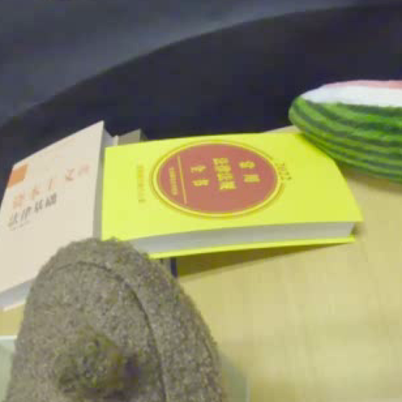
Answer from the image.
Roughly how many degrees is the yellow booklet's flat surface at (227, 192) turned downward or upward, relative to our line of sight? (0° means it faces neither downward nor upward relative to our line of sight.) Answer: upward by 48 deg
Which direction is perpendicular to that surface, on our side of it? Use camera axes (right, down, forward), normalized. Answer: x=-0.04, y=-0.73, z=-0.68
